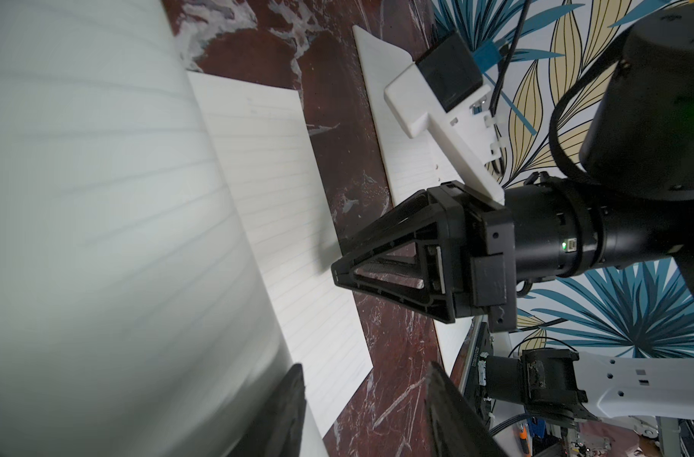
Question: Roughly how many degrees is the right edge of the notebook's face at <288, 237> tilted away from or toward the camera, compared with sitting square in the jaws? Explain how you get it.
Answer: Normal (right, down, forward): x=0.76, y=-0.13, z=-0.63
Line between the fingertips: x=1.00, y=0.00, z=-0.07
Result: away from the camera by 53°

